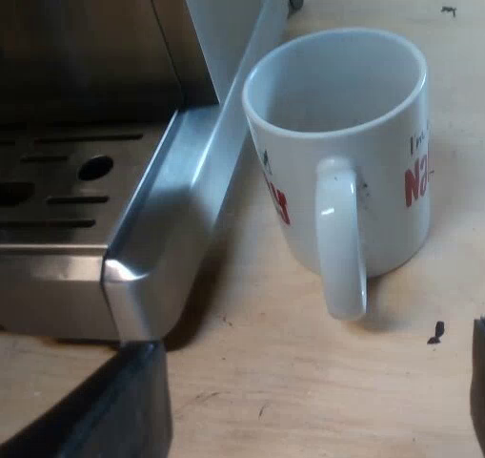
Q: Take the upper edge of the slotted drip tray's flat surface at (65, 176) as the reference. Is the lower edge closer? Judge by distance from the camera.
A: yes
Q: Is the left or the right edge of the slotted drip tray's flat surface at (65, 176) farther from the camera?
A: left
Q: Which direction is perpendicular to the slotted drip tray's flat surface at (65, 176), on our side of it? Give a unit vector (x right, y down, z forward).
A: (-0.26, -0.69, -0.68)
